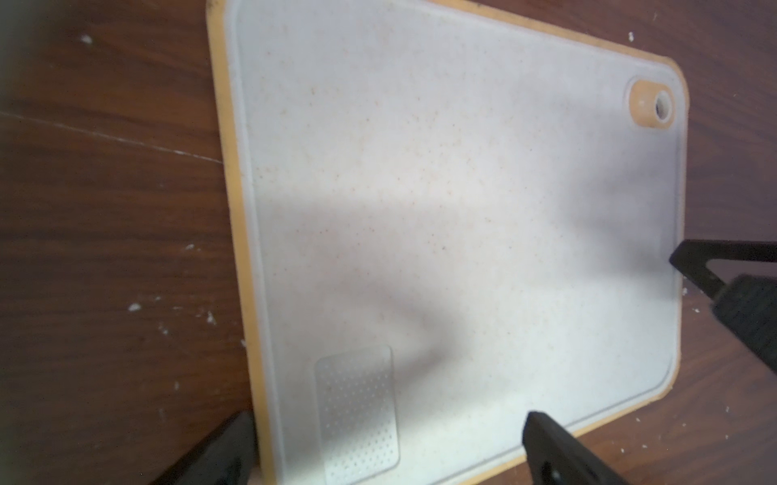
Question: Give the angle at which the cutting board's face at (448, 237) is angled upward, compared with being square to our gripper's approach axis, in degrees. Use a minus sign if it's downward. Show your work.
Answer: Normal (right, down, forward): x=0.35, y=0.02, z=-0.94
Fingers: x=0.00, y=-0.41, z=0.91
Result: 23

